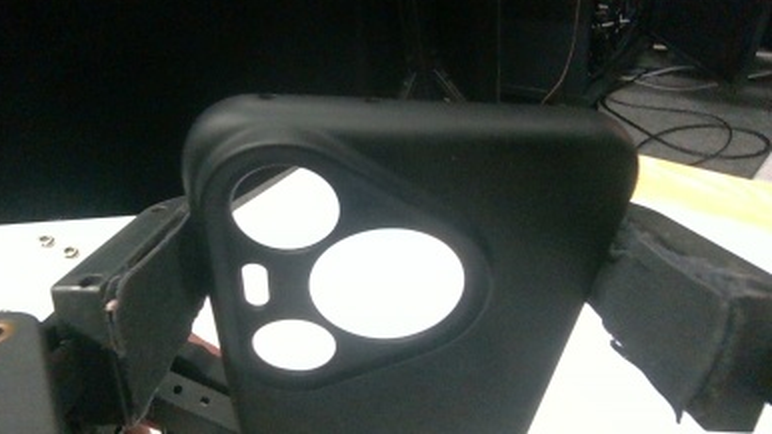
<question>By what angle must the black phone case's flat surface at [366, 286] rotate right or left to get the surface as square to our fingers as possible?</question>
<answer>turn it 1 degree left</answer>
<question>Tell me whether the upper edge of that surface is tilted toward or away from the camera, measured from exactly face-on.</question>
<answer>toward</answer>
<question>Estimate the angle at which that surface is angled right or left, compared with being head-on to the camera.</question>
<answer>4 degrees right</answer>
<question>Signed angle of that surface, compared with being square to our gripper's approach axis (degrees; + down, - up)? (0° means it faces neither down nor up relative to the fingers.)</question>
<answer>8</answer>
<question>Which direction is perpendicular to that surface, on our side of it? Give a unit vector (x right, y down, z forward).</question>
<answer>(0.09, 0.48, -0.87)</answer>
